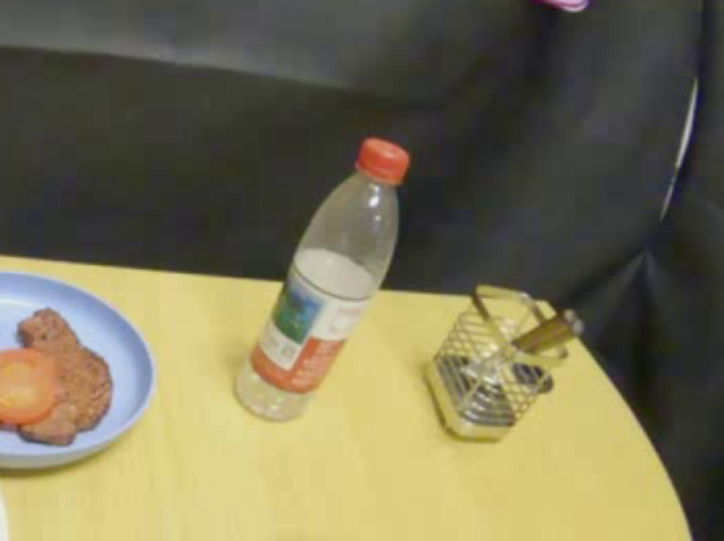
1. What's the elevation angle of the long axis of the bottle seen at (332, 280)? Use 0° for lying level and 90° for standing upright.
84°
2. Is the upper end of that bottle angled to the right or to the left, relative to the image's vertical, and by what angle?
24° right
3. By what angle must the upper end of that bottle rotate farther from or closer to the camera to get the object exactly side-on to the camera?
Turn it 20° farther from the camera
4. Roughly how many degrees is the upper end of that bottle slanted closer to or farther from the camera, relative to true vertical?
6° farther
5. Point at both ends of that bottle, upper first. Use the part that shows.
(386, 140) and (261, 415)
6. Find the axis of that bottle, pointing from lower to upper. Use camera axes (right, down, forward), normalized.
(0.38, -0.88, -0.30)
